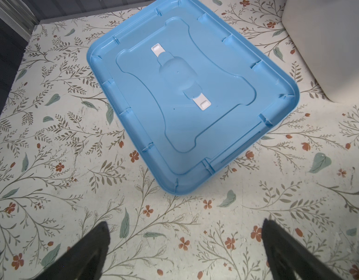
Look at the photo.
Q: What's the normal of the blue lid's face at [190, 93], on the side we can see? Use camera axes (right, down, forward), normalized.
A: x=-0.16, y=-0.33, z=-0.93
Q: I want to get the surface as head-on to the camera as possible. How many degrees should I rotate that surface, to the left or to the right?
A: turn it right by 7°
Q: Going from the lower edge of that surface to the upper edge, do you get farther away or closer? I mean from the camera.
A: farther away
